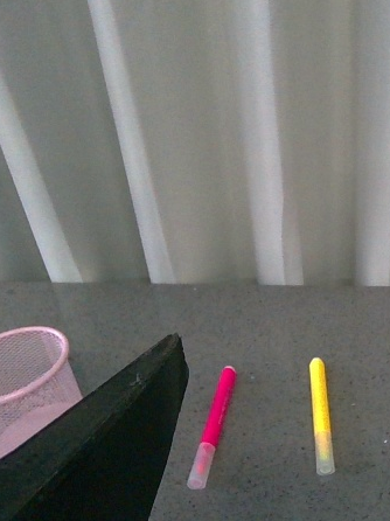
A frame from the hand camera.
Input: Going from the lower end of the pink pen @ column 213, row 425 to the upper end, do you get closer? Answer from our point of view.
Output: no
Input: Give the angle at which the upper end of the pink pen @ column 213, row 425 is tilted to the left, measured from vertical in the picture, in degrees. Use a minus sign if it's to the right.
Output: -17
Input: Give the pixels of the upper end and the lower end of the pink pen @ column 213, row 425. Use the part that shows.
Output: column 231, row 366 and column 194, row 489
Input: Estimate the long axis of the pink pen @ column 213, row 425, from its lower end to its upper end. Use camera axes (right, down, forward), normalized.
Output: x=0.27, y=-0.53, z=0.80
